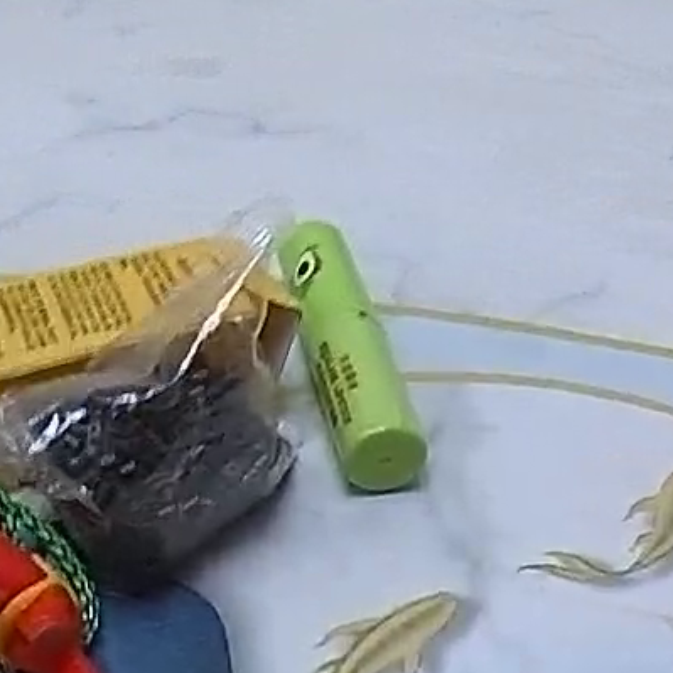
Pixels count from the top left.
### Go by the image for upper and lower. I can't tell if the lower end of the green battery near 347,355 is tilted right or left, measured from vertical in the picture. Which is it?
Right

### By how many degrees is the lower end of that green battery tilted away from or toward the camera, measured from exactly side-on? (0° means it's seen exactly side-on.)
Toward the camera by 50°

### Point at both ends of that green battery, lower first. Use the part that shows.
395,495 and 299,216

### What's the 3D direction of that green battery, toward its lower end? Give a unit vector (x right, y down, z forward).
(0.20, 0.61, -0.77)

